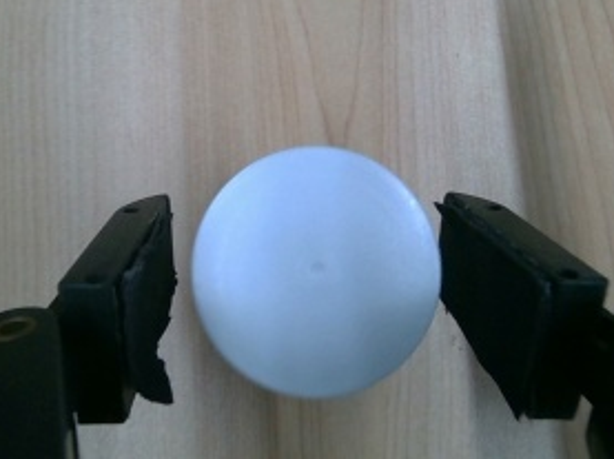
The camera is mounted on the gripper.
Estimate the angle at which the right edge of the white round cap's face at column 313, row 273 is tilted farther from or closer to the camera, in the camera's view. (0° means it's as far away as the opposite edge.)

6° farther

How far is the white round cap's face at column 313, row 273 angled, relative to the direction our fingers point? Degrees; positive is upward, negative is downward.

22

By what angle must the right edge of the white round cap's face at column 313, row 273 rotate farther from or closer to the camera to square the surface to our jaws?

0°

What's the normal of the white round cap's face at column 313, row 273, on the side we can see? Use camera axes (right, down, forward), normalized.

(0.09, 0.00, -1.00)

